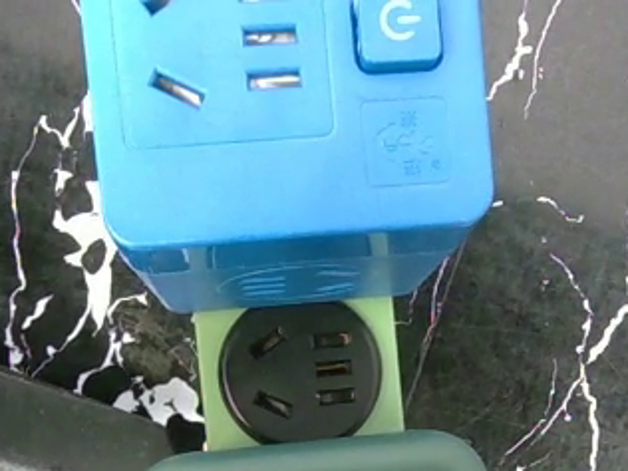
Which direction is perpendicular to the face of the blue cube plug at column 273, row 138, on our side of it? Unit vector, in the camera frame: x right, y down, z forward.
(-0.08, -0.19, -0.98)
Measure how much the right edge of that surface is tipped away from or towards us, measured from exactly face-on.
Towards us by 8 degrees.
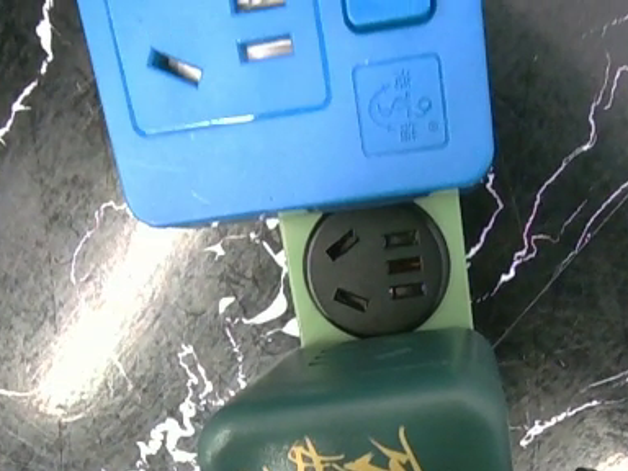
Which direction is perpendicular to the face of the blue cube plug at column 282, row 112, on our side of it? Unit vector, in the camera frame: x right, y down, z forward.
(-0.19, 0.09, -0.98)
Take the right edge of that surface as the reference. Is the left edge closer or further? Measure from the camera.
Further.
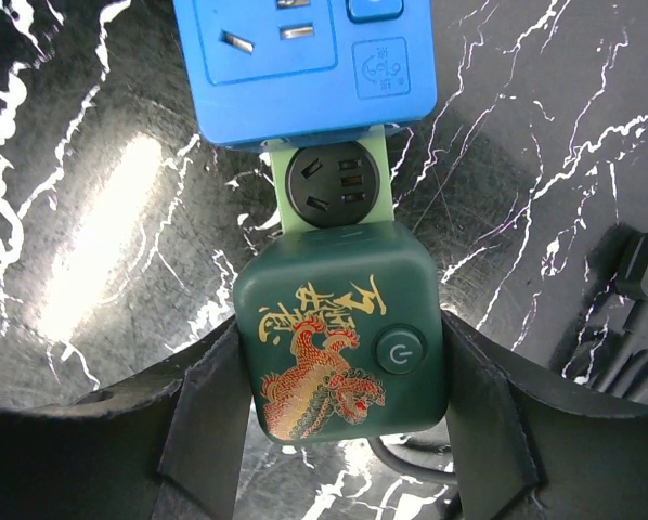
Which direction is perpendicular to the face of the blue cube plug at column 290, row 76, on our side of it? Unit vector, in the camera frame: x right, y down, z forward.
(-0.04, 0.20, -0.98)
